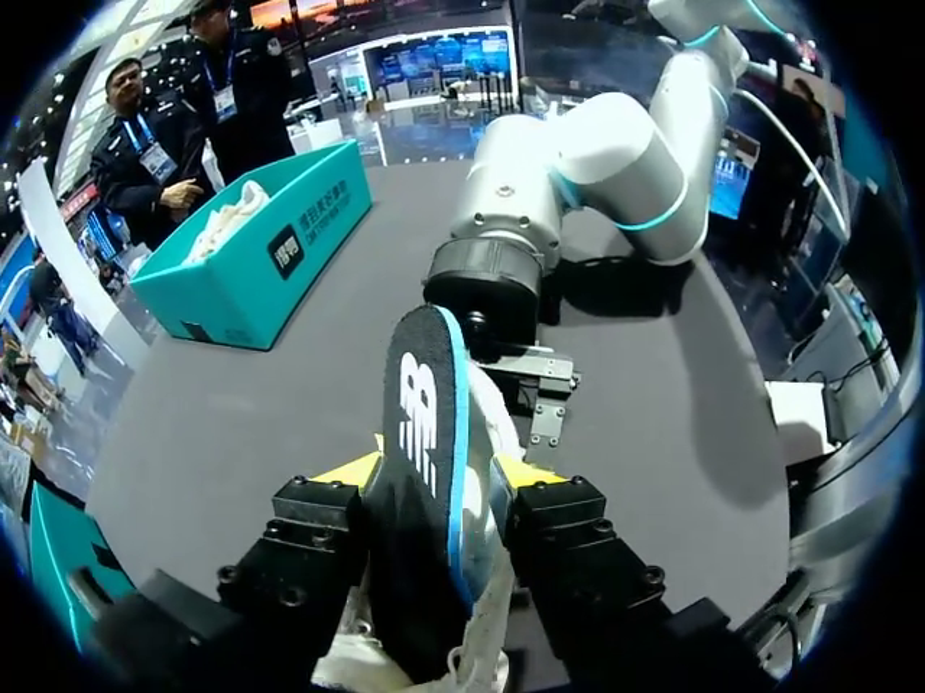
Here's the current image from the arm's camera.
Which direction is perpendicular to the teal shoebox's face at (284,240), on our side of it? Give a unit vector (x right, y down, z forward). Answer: x=0.98, y=0.10, z=-0.16
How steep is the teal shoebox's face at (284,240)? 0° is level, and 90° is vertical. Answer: 89°
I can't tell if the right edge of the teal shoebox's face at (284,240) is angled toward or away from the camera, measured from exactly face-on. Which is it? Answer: away
